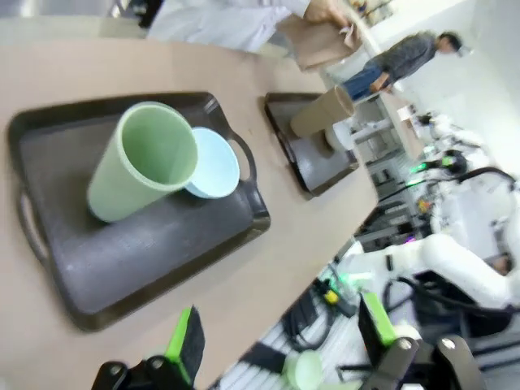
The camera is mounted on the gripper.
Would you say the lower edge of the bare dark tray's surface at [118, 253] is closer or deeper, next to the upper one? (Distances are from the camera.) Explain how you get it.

Normal (right, down, forward): x=0.70, y=-0.31, z=-0.65
Result: closer

